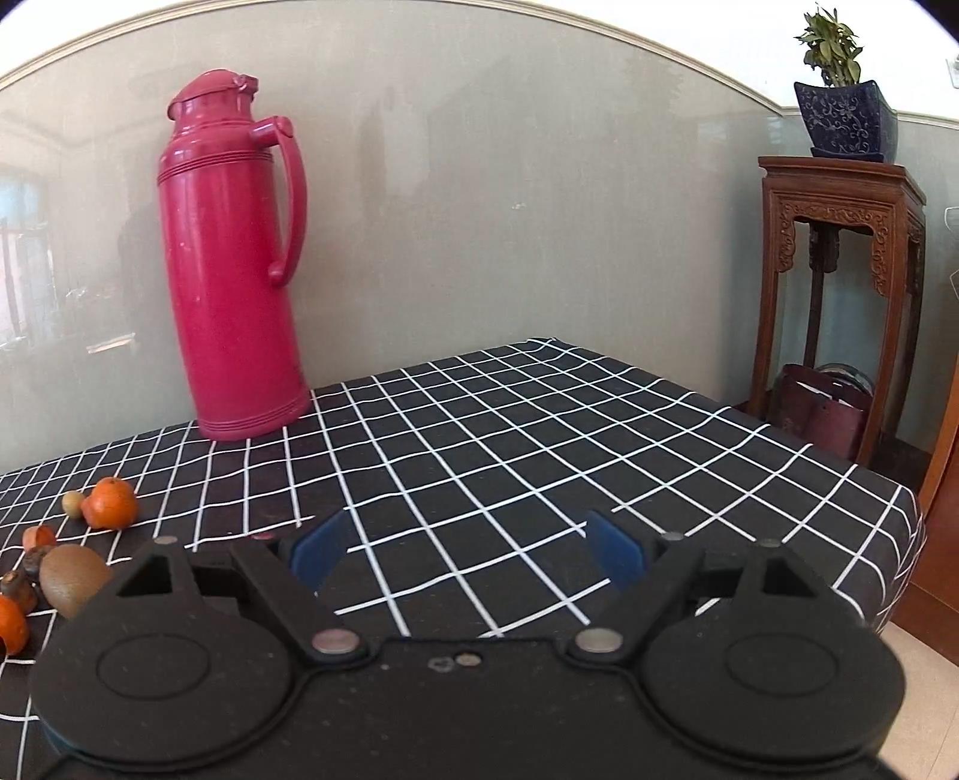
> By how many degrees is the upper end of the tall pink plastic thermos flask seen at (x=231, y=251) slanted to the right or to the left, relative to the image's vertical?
2° left
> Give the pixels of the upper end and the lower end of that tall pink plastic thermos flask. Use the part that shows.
(x=238, y=67) and (x=252, y=436)
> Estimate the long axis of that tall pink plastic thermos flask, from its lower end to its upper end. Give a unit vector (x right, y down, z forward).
[0.00, -0.96, -0.29]
